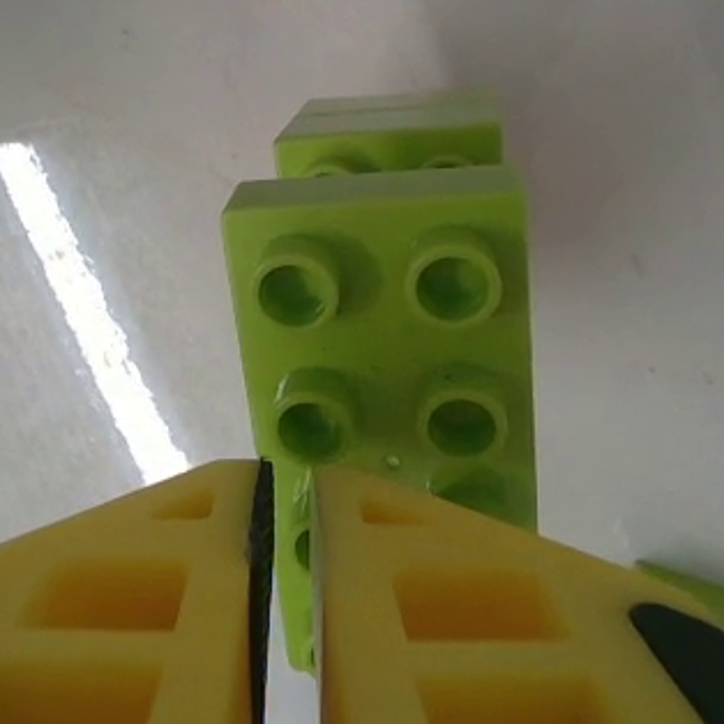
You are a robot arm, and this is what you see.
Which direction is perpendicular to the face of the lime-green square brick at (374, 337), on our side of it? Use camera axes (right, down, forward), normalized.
(-0.03, 0.45, -0.89)
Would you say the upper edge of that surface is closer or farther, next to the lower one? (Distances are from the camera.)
Closer
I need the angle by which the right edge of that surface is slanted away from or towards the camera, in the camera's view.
Towards by 1 degree
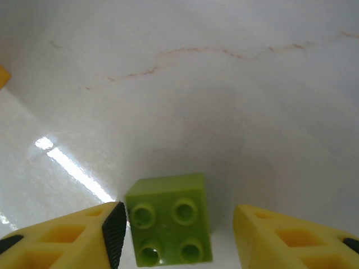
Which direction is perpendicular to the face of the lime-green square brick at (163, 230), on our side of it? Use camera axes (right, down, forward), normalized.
(-0.09, 0.08, -0.99)
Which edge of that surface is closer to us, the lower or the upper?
Upper
